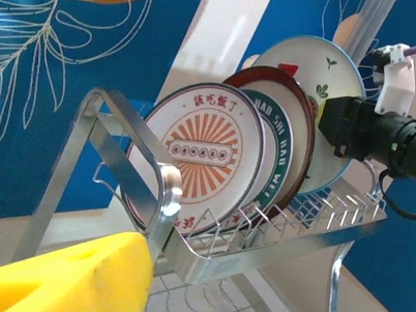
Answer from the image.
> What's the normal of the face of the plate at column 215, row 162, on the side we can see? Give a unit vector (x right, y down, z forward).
x=-0.53, y=-0.31, z=-0.79
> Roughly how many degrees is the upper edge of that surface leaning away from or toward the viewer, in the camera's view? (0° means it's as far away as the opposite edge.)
Away by 20 deg
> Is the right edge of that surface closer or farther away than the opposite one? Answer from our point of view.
Closer
